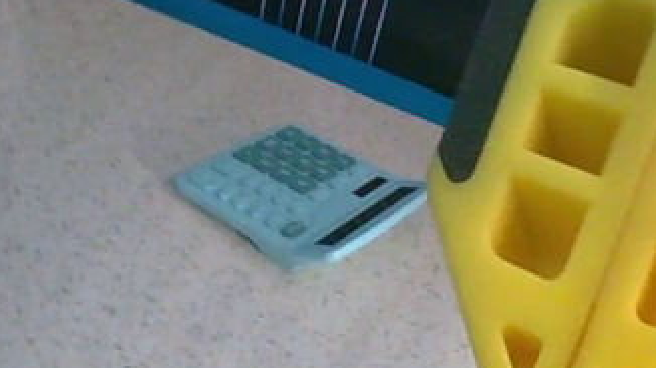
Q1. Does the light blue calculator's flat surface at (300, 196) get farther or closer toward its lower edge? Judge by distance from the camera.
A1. Closer.

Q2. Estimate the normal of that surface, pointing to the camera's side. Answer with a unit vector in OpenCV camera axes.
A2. (0.06, -0.82, -0.57)

